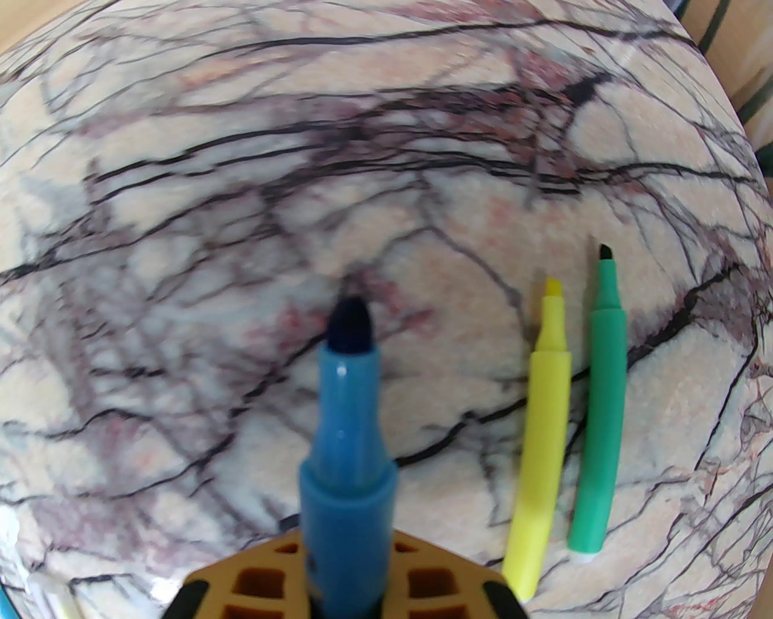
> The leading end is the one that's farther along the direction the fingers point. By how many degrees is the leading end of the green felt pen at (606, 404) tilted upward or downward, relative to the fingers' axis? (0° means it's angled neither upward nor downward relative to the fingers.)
52° up.
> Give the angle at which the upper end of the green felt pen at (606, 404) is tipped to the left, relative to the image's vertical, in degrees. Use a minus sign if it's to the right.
-4
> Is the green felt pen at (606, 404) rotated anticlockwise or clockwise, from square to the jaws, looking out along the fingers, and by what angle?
7° clockwise.
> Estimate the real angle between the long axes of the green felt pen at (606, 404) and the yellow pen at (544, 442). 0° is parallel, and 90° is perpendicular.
0°.
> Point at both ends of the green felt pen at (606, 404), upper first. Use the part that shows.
(602, 244) and (581, 561)
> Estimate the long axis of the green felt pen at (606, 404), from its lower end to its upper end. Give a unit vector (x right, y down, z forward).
(0.07, -0.98, 0.20)
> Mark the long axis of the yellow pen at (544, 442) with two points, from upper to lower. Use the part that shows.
(549, 277) and (513, 600)
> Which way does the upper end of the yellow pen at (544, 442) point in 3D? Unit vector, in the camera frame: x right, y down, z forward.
(0.07, -0.98, 0.20)
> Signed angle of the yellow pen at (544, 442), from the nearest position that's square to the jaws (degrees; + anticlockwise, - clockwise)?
-7
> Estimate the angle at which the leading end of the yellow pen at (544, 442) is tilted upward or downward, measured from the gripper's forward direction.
52° up.
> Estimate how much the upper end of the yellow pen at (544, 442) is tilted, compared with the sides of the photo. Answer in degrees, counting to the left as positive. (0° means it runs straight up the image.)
-6
